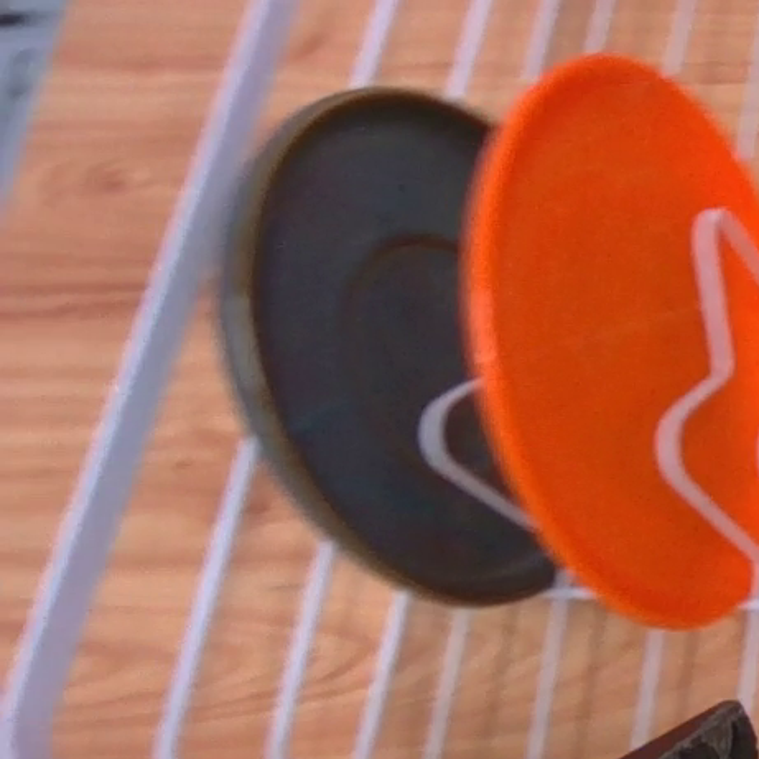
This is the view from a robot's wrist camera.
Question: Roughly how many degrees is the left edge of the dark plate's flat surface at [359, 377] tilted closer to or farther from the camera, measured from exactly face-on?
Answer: closer by 47°

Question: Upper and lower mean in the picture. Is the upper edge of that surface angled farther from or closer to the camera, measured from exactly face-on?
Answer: farther

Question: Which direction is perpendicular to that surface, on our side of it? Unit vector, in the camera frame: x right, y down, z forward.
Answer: (0.73, -0.16, -0.67)

